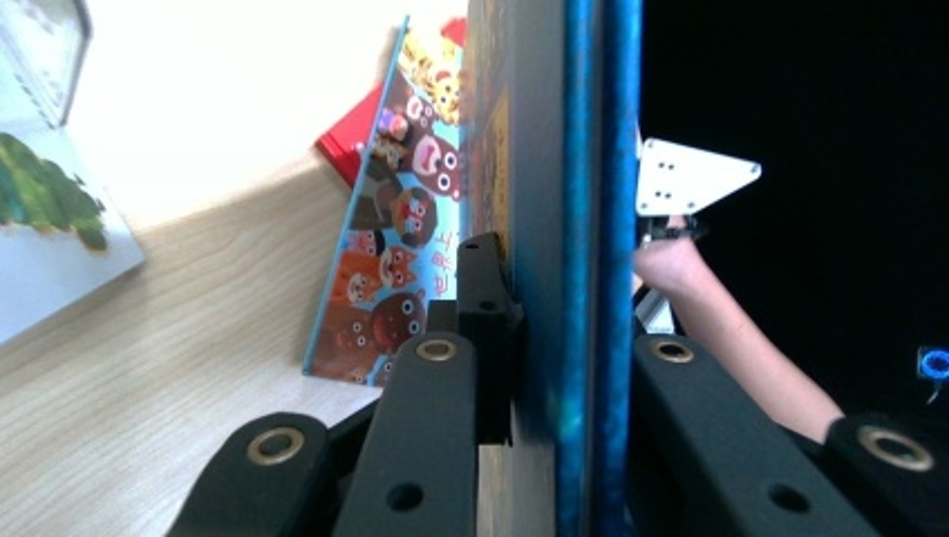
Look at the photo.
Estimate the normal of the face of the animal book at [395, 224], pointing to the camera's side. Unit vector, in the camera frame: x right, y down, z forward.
(0.68, 0.01, -0.74)
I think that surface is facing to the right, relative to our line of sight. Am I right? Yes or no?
yes
